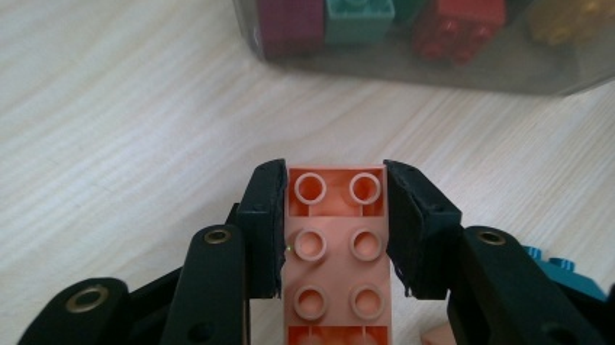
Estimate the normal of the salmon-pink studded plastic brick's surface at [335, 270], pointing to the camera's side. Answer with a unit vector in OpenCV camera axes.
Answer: [0.02, -0.18, -0.98]
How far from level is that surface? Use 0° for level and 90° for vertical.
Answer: 7 deg.
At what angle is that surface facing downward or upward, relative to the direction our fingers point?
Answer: 28 deg upward.
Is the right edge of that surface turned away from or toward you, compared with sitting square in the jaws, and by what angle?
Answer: 1 deg away from me.
